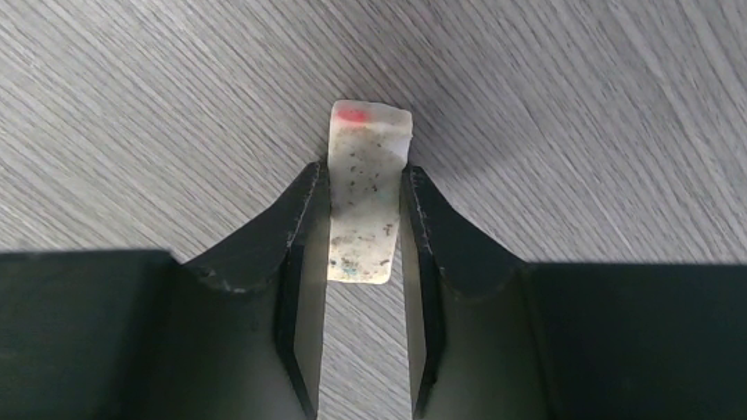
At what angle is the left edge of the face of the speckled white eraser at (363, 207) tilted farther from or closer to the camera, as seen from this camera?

0°

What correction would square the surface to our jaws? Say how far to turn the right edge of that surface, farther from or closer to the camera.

turn it closer to the camera by 1°

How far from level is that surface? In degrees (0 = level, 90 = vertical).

3°

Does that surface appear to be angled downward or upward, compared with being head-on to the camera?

down

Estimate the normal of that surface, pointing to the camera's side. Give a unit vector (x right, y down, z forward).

x=0.02, y=0.61, z=-0.79

